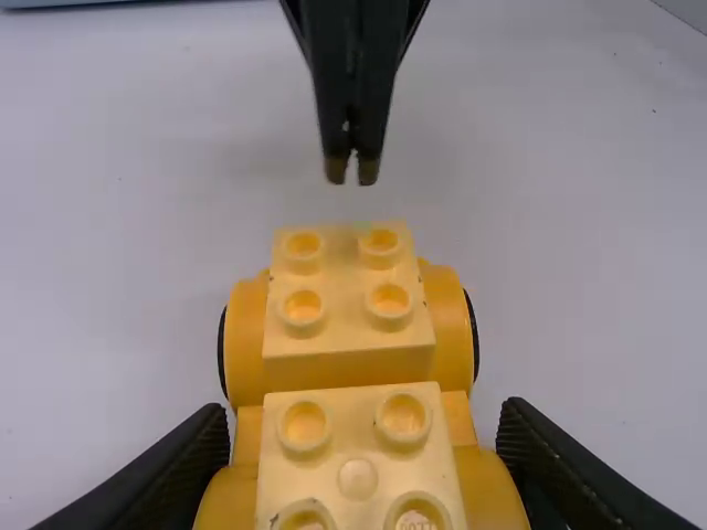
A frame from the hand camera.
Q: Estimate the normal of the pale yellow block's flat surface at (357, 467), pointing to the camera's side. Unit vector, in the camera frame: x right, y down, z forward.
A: [0.00, -0.67, -0.74]
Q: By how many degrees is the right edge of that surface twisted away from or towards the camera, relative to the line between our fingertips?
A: away by 1°
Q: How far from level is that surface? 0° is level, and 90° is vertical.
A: 2°
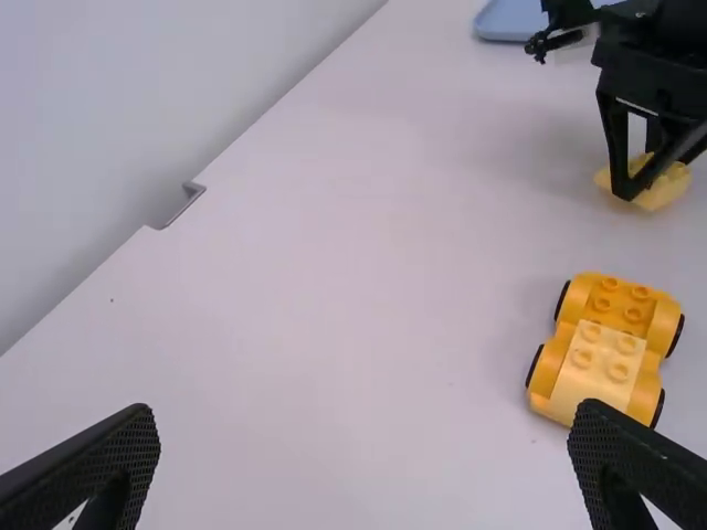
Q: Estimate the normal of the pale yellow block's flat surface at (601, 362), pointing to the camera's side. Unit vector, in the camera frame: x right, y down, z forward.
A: [-0.25, -0.60, -0.76]
